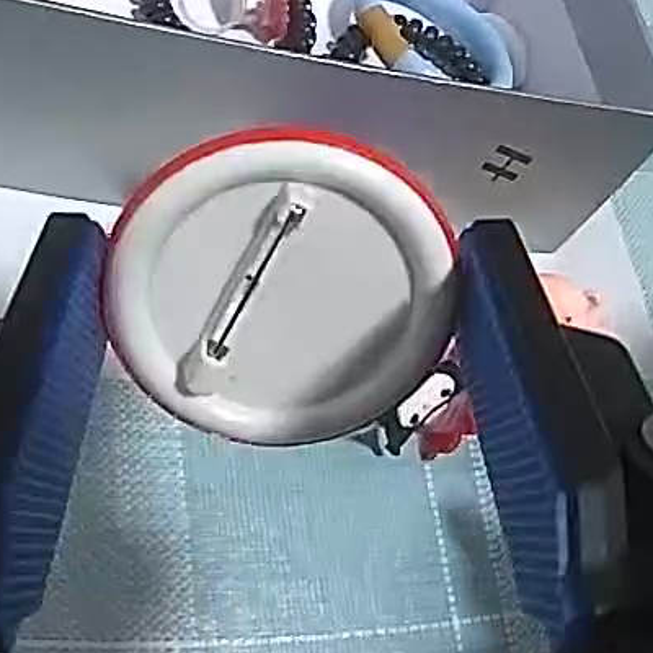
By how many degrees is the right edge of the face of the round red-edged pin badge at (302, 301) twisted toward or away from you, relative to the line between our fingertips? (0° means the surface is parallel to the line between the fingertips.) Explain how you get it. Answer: Normal (right, down, forward): [0.12, 0.36, -0.92]
Line between the fingertips: [1.00, -0.01, 0.07]
Result: Away from me by 3°.
